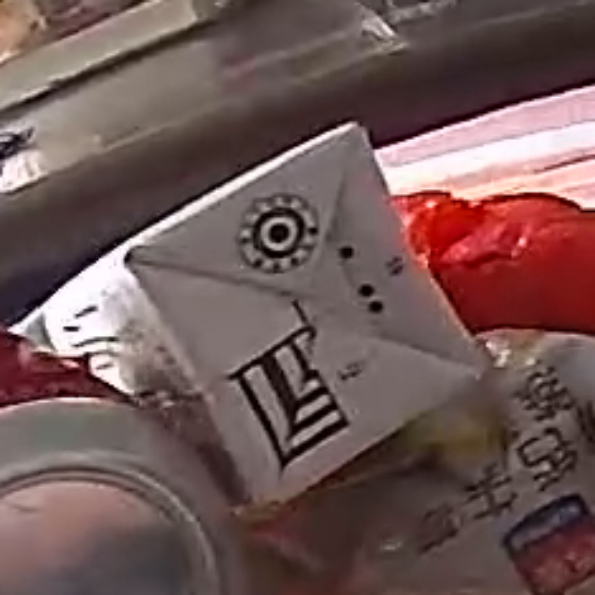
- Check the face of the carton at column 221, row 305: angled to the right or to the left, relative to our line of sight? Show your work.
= Normal (right, down, forward): (0.33, -0.08, -0.94)
Result: To the right
